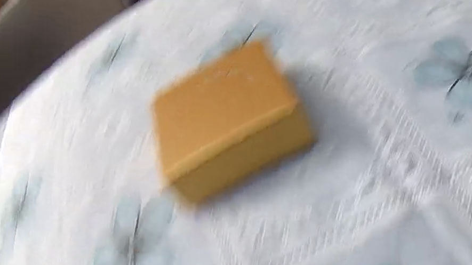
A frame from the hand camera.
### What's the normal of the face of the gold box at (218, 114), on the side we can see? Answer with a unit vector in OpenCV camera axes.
[-0.38, -0.63, -0.68]

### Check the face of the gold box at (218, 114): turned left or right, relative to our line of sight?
left

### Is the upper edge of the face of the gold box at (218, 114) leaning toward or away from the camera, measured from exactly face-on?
away from the camera

